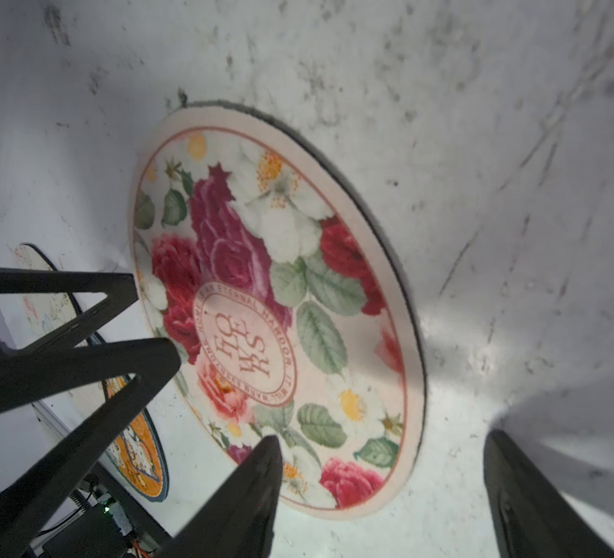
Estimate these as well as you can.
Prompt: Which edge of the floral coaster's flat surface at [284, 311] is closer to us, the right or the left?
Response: The right edge.

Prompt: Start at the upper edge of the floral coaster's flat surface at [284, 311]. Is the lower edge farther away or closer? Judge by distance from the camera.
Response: Farther away.

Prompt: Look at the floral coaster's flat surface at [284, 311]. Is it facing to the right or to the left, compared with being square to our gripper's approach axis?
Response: To the left.

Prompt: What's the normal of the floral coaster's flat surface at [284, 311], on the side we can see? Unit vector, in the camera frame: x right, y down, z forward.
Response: [-0.65, 0.30, -0.69]

